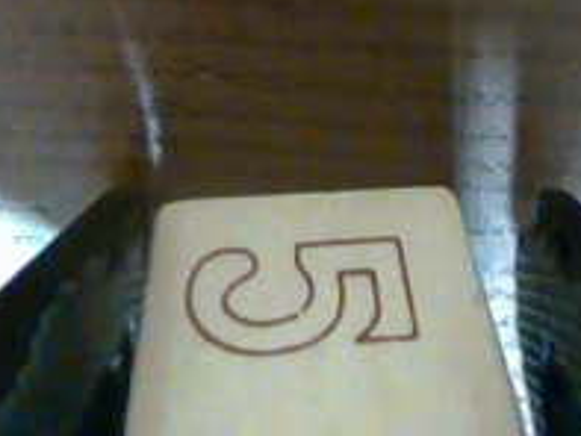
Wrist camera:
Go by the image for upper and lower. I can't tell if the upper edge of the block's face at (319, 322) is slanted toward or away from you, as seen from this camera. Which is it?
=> away
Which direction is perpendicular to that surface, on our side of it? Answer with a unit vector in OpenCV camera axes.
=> [-0.01, -0.70, -0.72]
